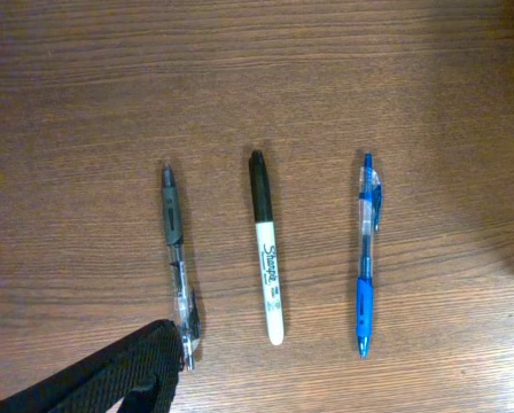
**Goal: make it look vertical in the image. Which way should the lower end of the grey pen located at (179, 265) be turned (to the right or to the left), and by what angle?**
Turn it 9 degrees to the left

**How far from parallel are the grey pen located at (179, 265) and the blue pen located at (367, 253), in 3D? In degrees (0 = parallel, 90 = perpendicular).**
12 degrees

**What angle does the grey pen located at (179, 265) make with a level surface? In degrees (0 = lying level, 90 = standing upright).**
1 degree

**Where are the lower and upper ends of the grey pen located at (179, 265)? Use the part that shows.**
(195, 368) and (164, 164)

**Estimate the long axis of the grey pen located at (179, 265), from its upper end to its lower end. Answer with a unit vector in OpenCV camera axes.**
(0.14, 0.99, -0.05)

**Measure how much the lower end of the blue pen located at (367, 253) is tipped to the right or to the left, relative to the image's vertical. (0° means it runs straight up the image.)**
3 degrees to the left

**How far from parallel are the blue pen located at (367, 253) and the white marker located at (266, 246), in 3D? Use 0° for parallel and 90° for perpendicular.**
10 degrees

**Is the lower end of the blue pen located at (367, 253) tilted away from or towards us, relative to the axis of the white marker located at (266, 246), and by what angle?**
3 degrees towards us

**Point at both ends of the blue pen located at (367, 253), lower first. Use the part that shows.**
(361, 358) and (372, 154)

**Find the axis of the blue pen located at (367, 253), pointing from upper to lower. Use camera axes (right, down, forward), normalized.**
(-0.07, 1.00, -0.05)

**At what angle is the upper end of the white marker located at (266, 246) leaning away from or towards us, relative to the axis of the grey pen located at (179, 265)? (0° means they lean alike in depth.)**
0 degrees

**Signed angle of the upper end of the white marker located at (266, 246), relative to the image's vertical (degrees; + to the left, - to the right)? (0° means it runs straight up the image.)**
6

